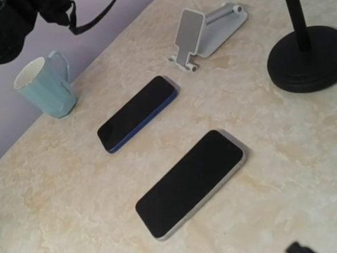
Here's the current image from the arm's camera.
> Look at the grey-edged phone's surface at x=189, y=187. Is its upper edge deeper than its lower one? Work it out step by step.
Normal (right, down, forward): x=-0.50, y=-0.56, z=-0.66
Result: yes
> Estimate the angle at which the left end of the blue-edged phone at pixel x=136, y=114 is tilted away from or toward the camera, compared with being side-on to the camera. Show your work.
Ends: left x=103, y=146; right x=169, y=82
Axis, right to left (right, down, forward): x=-0.71, y=0.70, z=-0.06
Result: 1 degree toward
